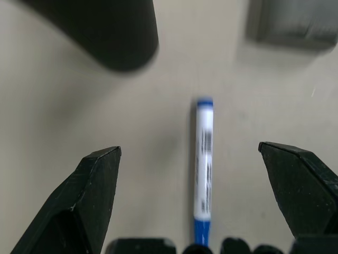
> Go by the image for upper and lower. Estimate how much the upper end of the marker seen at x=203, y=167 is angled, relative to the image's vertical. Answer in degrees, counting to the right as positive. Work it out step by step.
Ends: upper x=205, y=98; lower x=201, y=245
Result: 2
